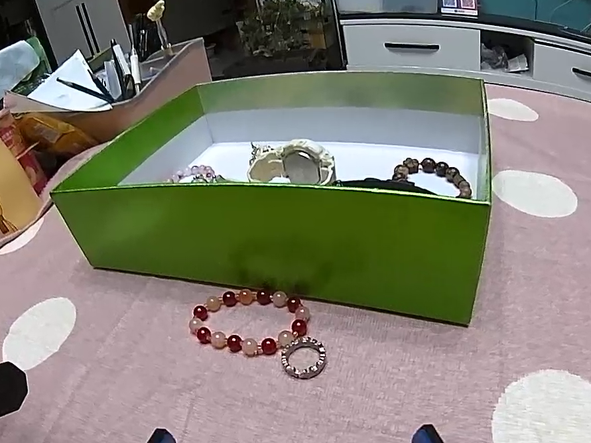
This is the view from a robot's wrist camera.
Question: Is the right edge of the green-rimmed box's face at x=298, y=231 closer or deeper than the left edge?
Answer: Closer

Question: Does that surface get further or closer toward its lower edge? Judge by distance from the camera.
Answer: Further

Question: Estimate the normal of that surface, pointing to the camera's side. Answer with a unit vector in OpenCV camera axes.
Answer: (-0.35, 0.58, -0.73)

